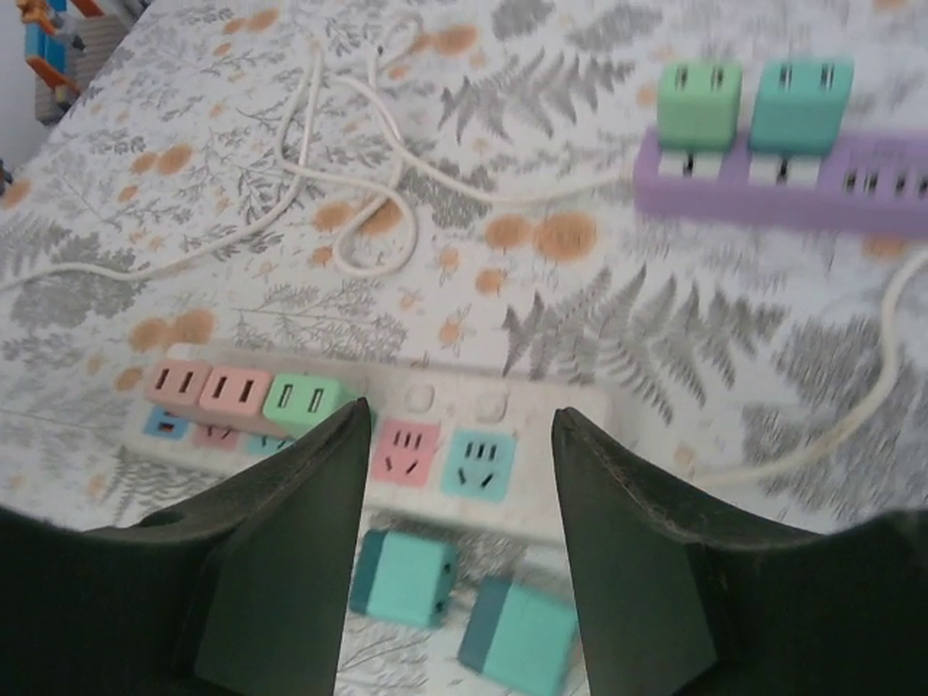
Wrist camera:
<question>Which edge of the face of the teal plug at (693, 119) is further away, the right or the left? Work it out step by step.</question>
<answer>Normal (right, down, forward): x=-0.33, y=0.87, z=-0.37
Result: left</answer>
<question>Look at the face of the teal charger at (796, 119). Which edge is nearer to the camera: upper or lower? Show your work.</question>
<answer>Normal (right, down, forward): x=-0.34, y=0.86, z=-0.38
Result: upper</answer>
